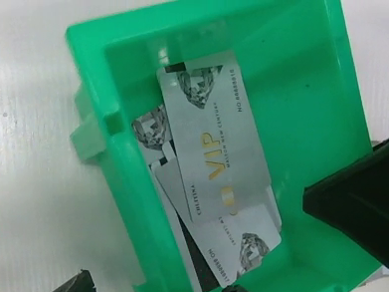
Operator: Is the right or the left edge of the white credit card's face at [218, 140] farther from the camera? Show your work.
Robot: Normal (right, down, forward): (0.39, -0.07, -0.92)
Result: The right edge.
